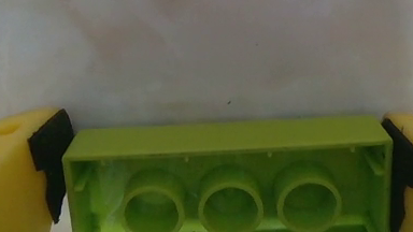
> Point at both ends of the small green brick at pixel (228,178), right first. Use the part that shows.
(396,173) and (60,180)
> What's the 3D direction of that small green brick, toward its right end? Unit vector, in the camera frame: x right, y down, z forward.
[1.00, -0.01, -0.02]
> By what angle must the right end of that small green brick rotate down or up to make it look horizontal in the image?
turn it 1° down
